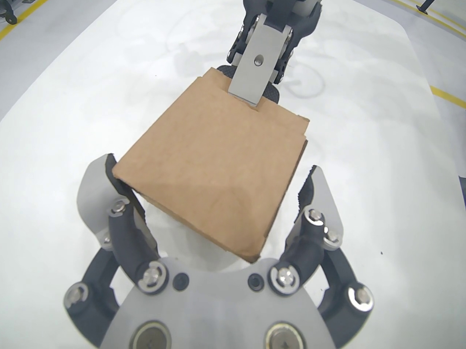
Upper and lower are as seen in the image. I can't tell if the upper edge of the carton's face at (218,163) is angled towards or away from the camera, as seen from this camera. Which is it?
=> away
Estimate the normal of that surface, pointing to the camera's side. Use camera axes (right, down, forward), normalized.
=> x=0.19, y=-0.29, z=-0.94
